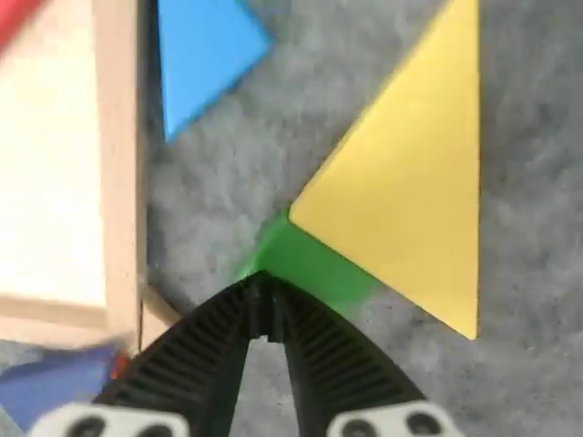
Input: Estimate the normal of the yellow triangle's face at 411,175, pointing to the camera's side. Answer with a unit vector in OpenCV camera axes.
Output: (-0.03, 0.40, -0.92)
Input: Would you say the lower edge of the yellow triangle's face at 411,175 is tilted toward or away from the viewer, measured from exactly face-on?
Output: Away from the viewer
